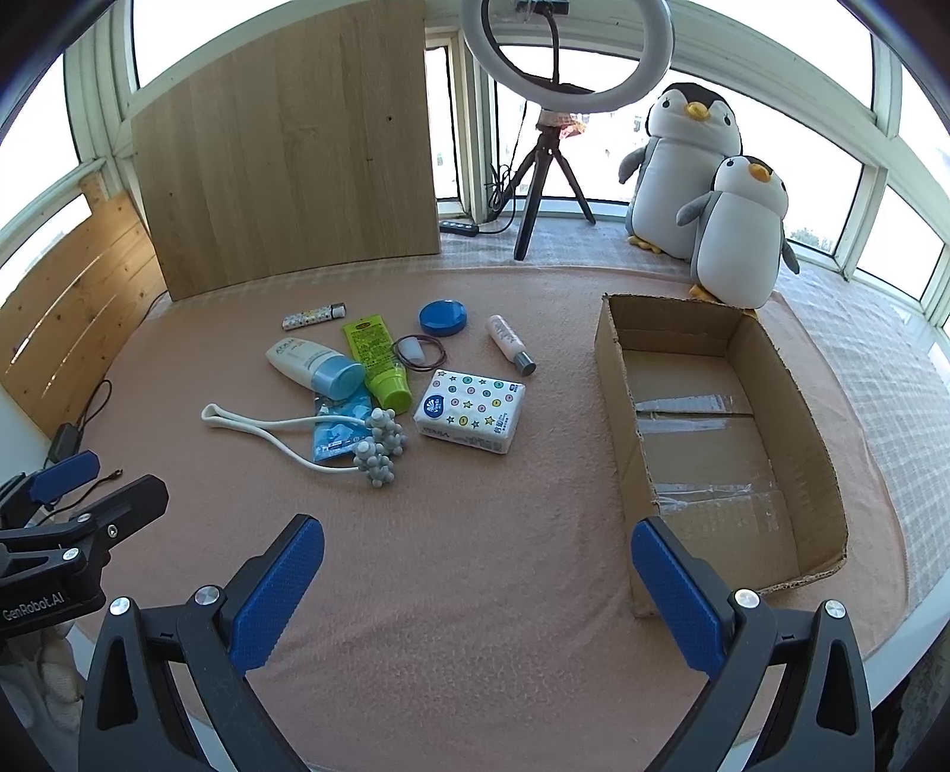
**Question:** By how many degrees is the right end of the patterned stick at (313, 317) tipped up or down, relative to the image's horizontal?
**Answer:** Up by 13 deg.

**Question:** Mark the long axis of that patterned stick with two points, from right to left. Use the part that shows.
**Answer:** (346, 309) and (281, 325)

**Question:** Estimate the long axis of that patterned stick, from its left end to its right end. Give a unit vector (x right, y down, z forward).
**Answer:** x=0.99, y=-0.15, z=0.06

